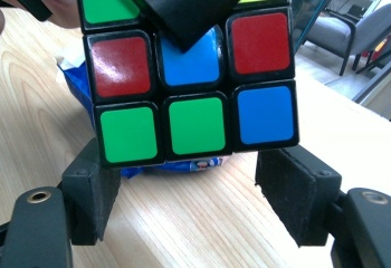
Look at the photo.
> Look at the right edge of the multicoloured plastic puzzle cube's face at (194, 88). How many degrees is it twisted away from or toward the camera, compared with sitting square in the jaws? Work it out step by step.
Normal (right, down, forward): [0.09, 0.20, -0.98]
Line between the fingertips: [0.99, 0.01, 0.11]
Result: toward by 1°
